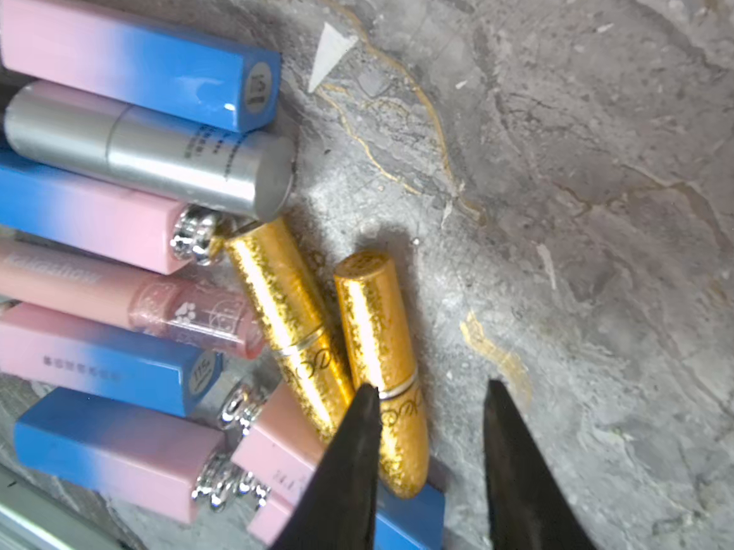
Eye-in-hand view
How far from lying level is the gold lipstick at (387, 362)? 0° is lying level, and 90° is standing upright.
1°
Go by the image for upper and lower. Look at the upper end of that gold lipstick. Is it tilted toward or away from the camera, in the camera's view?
toward
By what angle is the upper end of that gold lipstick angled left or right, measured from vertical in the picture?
left by 15°
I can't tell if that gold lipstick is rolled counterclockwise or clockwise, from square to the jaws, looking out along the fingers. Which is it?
counterclockwise
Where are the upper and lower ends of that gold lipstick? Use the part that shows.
(358, 252) and (420, 493)
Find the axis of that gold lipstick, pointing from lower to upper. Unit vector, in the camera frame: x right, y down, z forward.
(-0.27, -0.89, -0.38)
